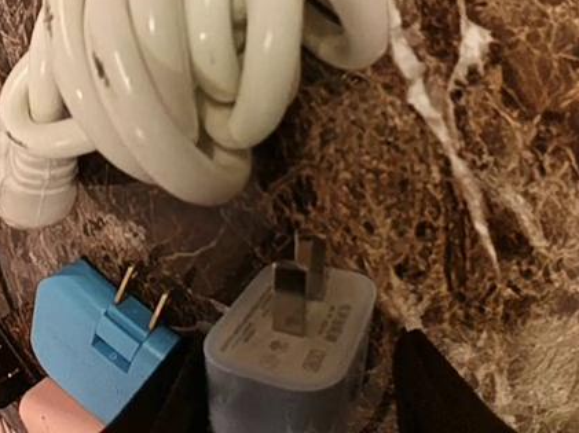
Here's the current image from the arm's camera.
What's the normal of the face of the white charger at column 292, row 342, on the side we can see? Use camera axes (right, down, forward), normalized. (0.10, -0.89, -0.44)
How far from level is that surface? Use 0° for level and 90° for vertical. 90 degrees
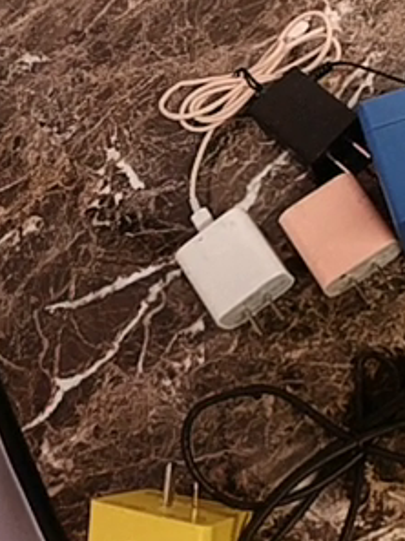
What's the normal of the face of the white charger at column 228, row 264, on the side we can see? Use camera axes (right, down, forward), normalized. (-0.36, -0.23, -0.90)
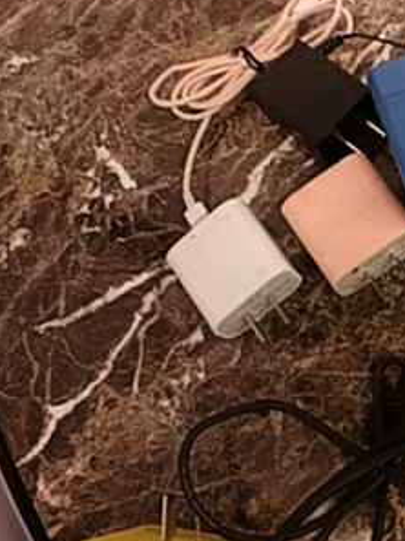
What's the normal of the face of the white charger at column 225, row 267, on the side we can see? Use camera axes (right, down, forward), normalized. (-0.42, -0.24, -0.87)
